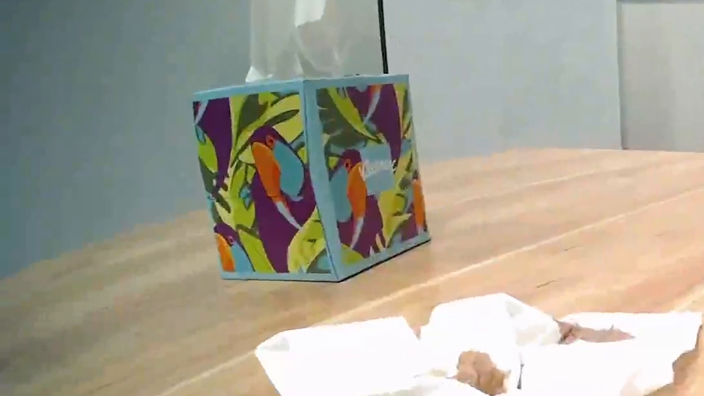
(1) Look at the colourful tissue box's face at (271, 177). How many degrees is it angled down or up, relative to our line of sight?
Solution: 14 deg down
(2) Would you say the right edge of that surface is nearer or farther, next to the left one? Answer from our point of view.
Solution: nearer
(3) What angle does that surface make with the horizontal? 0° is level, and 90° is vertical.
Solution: 90 deg
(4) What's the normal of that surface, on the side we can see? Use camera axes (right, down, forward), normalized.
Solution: (-0.59, 0.20, -0.78)
